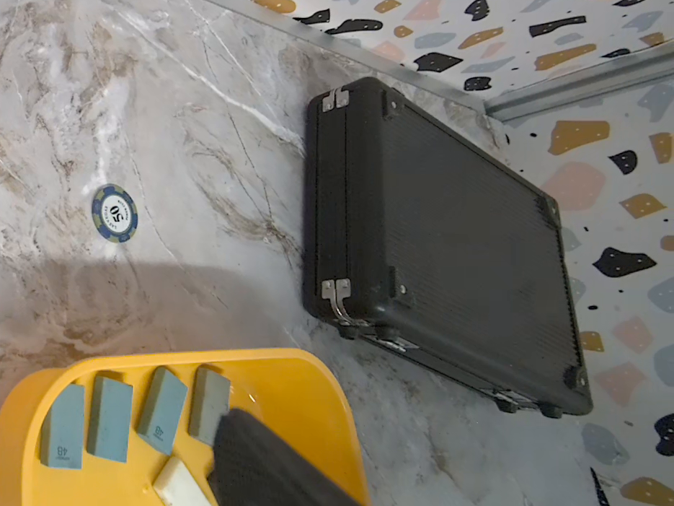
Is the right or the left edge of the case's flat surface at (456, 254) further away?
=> right
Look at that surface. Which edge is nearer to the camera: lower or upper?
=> lower
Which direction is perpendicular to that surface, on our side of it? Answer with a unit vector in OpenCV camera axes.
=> (0.84, -0.13, -0.52)
